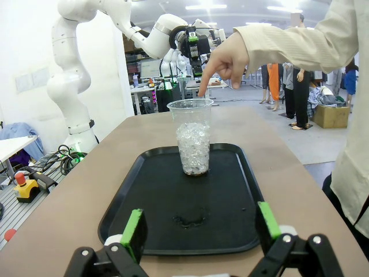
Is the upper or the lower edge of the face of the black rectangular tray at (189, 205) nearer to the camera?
the lower edge
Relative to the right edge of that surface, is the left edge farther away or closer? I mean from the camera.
farther away
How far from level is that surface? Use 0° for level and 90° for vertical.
1°
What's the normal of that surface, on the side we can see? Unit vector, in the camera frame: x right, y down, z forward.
(-0.14, -0.92, -0.37)
